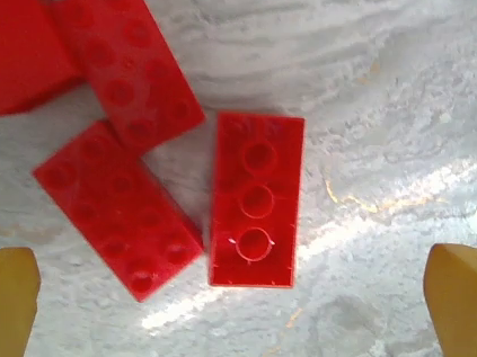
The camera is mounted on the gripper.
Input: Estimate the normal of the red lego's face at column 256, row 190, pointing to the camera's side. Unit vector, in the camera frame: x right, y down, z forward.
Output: x=0.02, y=0.21, z=-0.98
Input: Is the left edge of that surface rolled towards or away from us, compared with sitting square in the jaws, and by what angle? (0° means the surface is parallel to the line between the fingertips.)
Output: 0°.
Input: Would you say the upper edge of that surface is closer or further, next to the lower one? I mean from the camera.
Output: Closer.
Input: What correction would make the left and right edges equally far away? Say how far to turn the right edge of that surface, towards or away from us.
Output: Turn it towards us by 4°.
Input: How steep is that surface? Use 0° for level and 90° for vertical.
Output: 5°.
